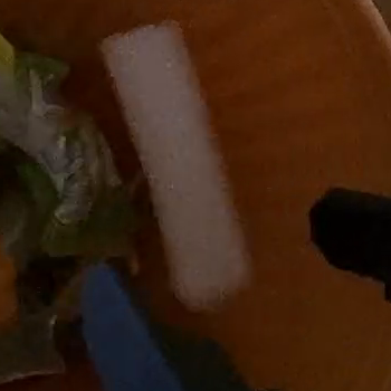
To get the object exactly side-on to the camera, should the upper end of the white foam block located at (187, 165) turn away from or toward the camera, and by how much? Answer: turn it away from the camera by 6 degrees
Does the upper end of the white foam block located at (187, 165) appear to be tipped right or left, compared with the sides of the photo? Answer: left
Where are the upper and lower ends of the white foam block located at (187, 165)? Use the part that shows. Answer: (146, 24) and (220, 309)
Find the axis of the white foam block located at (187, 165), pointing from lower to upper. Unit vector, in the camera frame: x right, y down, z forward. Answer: [-0.26, -0.96, -0.14]
